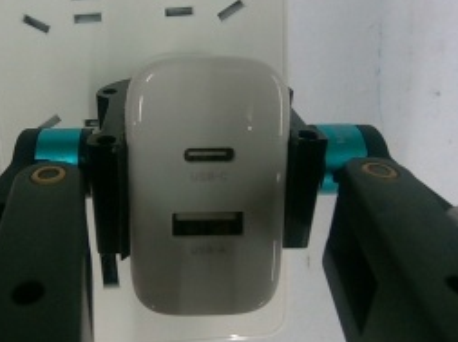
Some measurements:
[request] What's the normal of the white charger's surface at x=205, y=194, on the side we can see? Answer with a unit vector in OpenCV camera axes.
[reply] (0.15, 0.25, -0.96)
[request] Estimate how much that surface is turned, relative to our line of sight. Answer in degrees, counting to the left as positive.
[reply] -6
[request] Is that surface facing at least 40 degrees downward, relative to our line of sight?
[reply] no
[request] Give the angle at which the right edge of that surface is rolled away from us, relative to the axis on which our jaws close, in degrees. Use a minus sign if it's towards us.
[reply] -1
